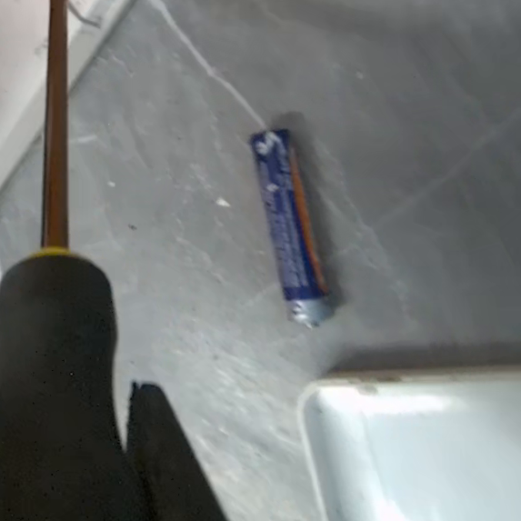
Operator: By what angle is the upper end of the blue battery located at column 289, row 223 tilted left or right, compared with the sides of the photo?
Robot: Left by 12°.
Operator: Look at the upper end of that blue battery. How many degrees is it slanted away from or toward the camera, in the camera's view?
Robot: Away by 2°.
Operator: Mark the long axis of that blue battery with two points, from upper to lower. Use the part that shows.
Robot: column 268, row 129 and column 312, row 326
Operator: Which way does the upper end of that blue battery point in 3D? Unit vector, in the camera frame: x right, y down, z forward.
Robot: x=-0.17, y=-0.99, z=-0.01
